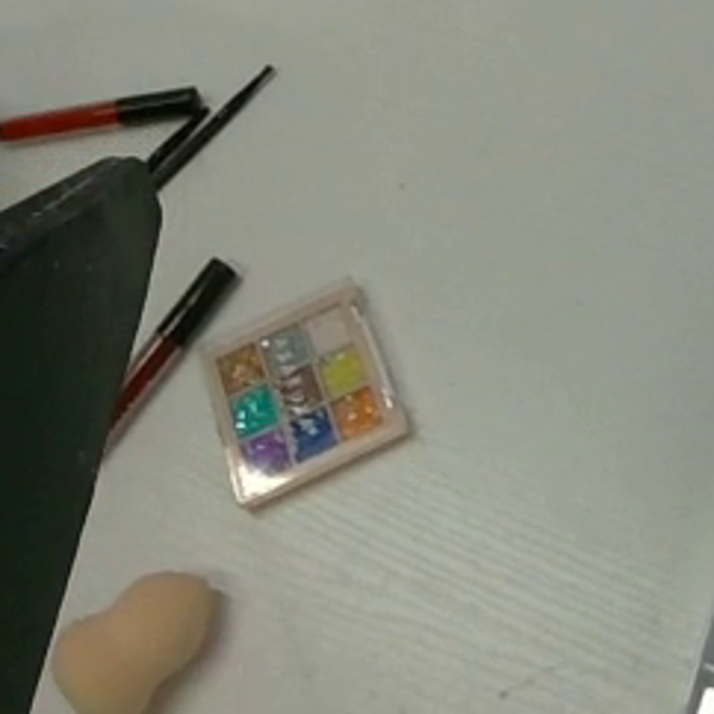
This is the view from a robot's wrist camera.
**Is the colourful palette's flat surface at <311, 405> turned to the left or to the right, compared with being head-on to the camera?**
Left

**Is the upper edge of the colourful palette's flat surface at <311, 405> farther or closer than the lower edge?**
Farther

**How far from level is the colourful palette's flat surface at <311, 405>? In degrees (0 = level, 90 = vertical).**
0°

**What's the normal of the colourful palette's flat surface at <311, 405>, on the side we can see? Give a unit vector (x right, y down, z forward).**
[-0.27, -0.33, -0.91]

